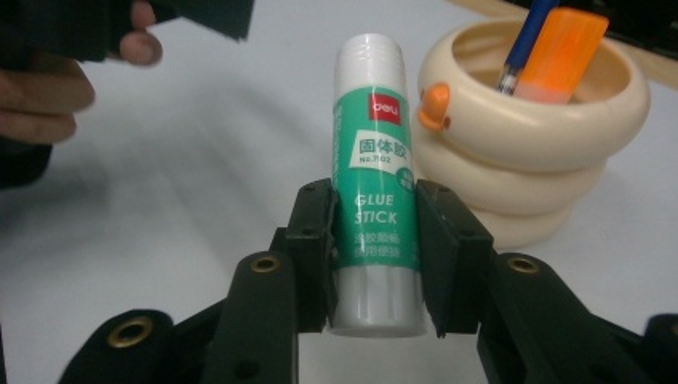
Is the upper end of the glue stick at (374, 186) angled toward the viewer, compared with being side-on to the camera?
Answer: Nope.
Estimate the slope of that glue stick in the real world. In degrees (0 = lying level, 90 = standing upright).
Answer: 14 degrees.
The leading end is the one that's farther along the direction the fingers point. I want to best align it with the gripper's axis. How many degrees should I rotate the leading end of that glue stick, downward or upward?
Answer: Turn it 46 degrees down.
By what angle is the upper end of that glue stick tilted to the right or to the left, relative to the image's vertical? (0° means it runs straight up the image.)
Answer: 2 degrees left.
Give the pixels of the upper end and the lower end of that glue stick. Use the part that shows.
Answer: (368, 34) and (380, 336)
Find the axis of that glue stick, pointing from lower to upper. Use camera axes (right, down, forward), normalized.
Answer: (0.01, -0.90, 0.44)
